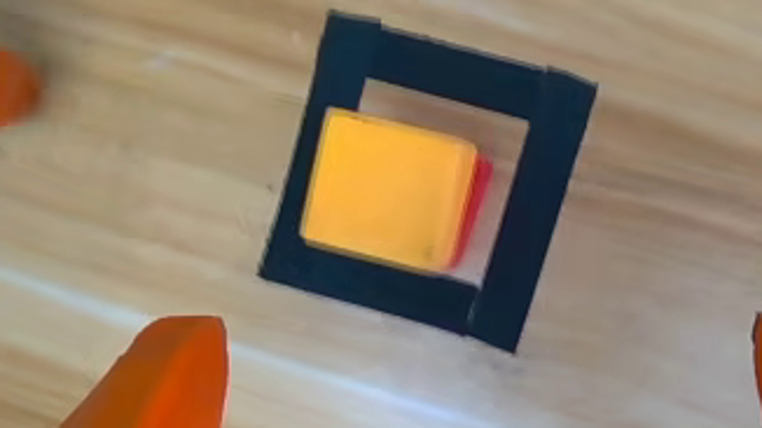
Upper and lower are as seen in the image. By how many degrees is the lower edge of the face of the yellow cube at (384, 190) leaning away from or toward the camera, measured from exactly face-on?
Toward by 4 degrees.

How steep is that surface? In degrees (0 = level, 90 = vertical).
2 degrees.

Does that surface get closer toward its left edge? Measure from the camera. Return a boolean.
False

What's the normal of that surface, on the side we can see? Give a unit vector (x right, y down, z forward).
[-0.16, -0.05, -0.99]

